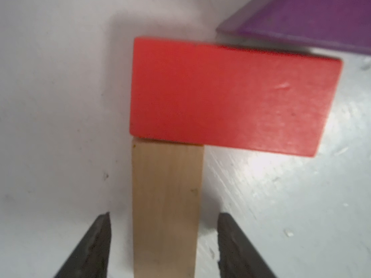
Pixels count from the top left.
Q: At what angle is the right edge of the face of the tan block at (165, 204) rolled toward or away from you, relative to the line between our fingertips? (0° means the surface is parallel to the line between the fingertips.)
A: Toward by 5°.
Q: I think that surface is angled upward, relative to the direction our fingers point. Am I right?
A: Yes.
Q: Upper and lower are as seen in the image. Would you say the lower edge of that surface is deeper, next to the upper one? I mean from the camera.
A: Yes.
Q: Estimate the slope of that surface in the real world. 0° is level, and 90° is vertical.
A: 1°.
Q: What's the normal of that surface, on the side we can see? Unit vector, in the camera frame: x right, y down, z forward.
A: [0.07, 0.46, -0.88]
